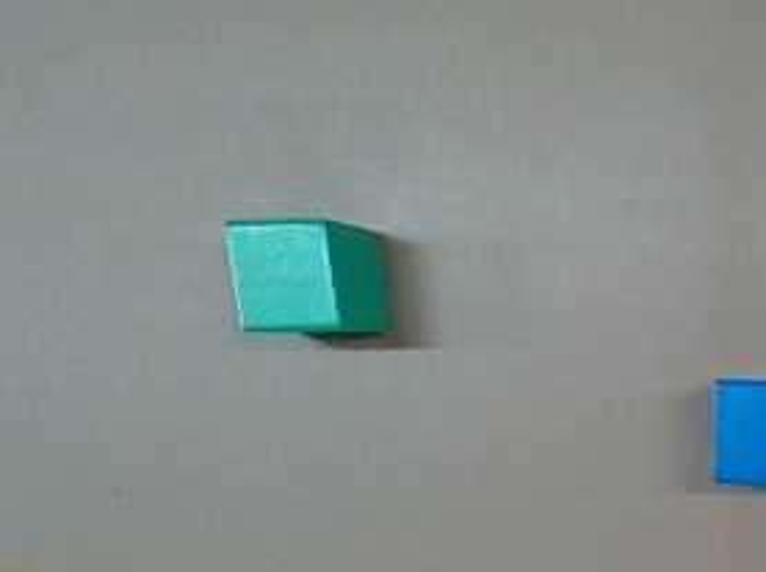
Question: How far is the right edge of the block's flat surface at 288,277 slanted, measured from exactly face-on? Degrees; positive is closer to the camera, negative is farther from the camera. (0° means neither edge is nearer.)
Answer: 29

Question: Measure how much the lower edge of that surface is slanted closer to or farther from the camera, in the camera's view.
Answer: closer to the camera by 1 degree

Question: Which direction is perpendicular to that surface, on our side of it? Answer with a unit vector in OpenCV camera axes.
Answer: x=-0.42, y=-0.02, z=-0.91

